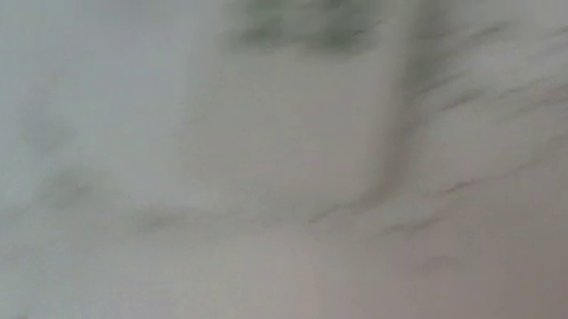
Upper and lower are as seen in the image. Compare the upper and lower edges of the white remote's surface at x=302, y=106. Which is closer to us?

the lower edge

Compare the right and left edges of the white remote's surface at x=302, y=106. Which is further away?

the left edge

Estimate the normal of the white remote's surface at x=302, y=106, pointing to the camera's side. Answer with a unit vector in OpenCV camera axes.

x=-0.45, y=-0.31, z=-0.83

